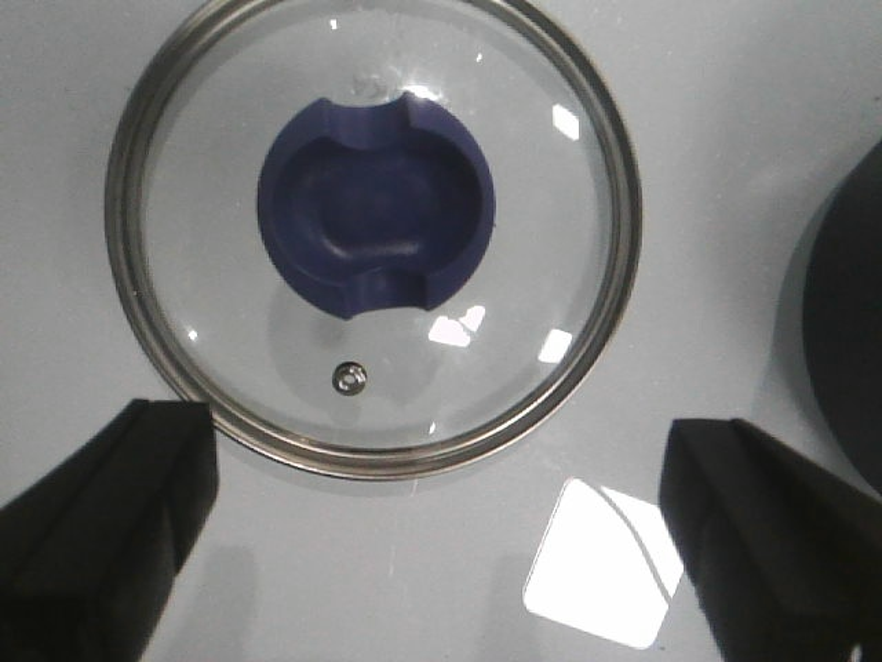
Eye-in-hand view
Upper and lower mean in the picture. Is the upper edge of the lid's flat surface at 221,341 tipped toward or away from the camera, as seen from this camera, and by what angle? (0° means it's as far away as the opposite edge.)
4 deg toward
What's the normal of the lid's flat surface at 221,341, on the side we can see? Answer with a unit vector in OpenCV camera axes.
[0.06, 0.06, -1.00]
